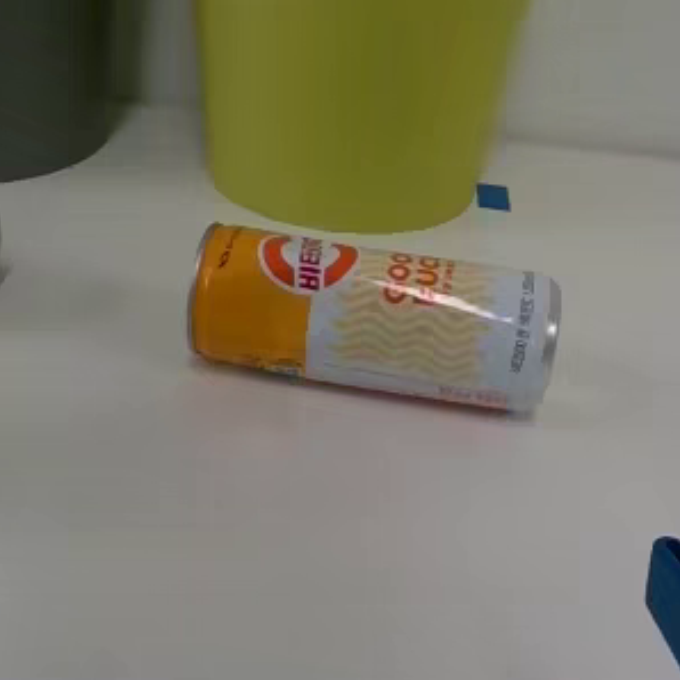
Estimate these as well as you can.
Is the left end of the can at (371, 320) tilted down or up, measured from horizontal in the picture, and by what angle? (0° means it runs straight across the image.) up by 10°
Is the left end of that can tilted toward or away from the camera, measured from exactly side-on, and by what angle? away by 4°
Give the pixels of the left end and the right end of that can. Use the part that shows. (191, 288) and (555, 354)
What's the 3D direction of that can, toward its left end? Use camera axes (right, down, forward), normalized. (-0.98, -0.18, 0.11)
